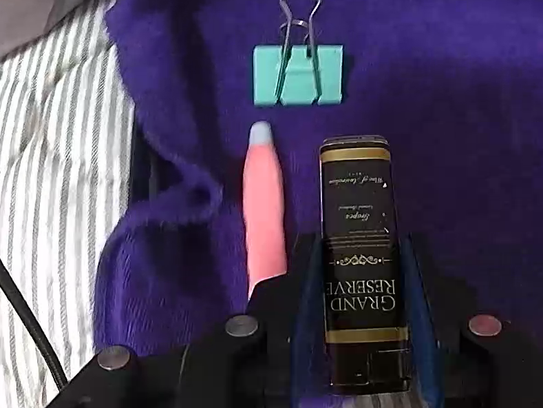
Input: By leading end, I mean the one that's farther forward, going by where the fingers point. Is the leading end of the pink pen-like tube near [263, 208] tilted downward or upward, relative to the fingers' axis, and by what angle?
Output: up by 46 degrees
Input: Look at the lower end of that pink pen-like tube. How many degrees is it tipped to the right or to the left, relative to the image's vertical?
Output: right by 2 degrees
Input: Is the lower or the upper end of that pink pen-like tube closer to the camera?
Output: lower
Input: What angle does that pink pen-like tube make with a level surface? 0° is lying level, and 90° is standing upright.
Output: 1 degree
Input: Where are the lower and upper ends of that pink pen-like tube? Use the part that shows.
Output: [268, 294] and [262, 121]
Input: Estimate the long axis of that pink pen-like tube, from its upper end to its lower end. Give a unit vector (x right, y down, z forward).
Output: (0.03, 0.94, -0.35)
